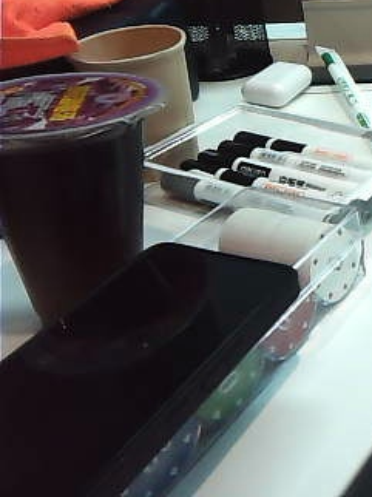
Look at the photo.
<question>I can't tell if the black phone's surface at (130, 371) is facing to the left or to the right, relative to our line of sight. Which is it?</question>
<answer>to the left</answer>
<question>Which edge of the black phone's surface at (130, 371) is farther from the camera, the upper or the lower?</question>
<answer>the upper edge</answer>
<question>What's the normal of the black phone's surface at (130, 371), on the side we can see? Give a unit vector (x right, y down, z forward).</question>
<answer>(-0.22, -0.82, -0.54)</answer>
